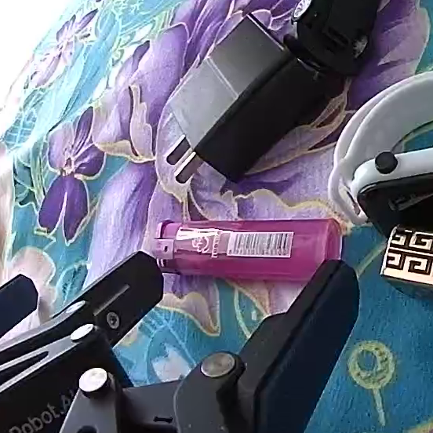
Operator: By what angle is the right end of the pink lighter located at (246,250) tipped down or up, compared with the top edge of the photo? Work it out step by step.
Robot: Ends: right (341,249); left (153,248)
Result: 0 degrees
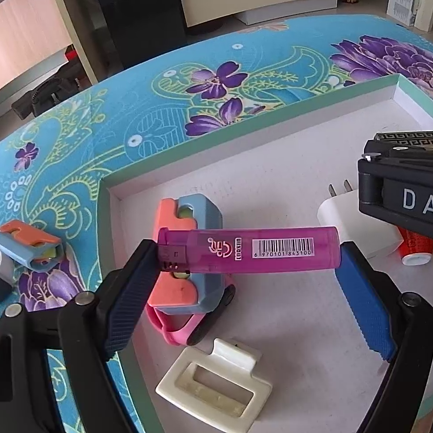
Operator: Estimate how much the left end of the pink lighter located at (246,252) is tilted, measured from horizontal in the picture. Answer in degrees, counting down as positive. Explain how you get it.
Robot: Ends: left (152,251); right (340,246)
Result: 2
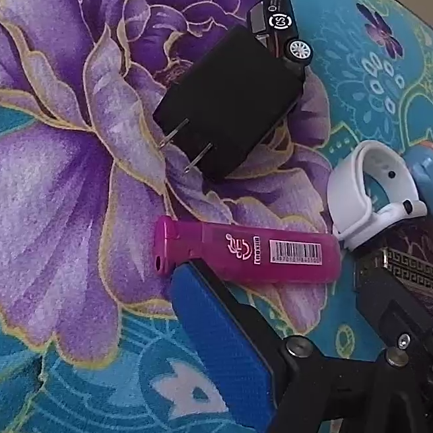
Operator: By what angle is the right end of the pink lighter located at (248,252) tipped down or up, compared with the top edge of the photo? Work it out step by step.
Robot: Ends: right (341,265); left (153,236)
Result: 9 degrees down
